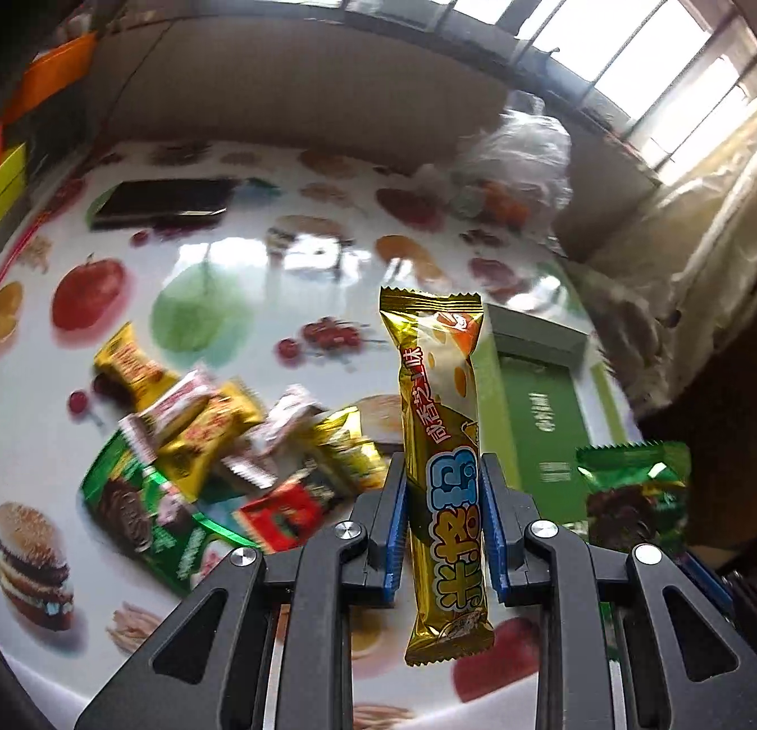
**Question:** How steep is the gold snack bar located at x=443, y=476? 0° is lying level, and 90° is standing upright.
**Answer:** 20°

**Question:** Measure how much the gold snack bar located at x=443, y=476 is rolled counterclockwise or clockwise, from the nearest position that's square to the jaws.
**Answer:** CCW by 5°

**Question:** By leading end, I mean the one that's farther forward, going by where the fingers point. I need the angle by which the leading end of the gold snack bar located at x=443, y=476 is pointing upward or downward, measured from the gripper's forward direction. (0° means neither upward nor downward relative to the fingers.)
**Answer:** Up by 66°

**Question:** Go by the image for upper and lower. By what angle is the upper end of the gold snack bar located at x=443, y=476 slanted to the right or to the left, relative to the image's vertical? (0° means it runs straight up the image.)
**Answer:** Left by 4°

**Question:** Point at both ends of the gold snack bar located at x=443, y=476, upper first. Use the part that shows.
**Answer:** x=430, y=284 and x=457, y=663

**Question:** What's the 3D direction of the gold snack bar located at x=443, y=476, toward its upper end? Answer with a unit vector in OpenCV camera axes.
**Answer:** [-0.04, -0.98, 0.20]

